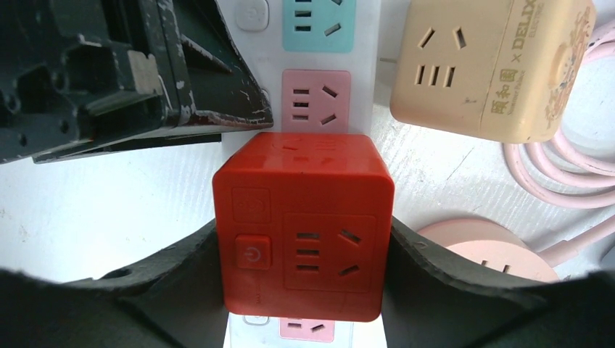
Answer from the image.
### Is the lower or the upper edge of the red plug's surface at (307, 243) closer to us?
Upper.

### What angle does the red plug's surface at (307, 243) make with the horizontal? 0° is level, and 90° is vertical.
3 degrees.

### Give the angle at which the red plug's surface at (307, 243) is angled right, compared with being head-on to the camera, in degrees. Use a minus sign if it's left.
-3

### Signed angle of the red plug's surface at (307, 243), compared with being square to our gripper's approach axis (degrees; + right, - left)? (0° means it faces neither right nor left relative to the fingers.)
-2

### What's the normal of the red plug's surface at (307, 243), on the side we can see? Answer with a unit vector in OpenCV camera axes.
[-0.04, 0.25, -0.97]

